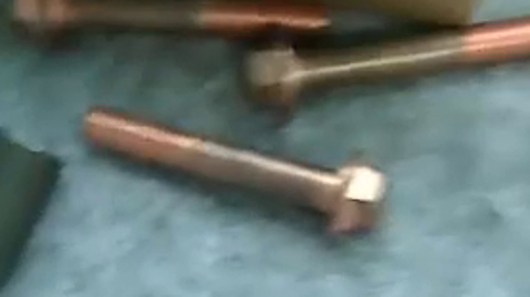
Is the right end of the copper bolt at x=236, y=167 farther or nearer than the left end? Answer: nearer
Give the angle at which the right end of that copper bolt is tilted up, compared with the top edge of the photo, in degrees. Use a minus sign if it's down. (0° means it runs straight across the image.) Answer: -16
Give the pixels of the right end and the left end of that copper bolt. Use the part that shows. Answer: x=382, y=209 and x=83, y=123
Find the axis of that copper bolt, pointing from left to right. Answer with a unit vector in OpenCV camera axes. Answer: x=0.92, y=0.25, z=-0.31
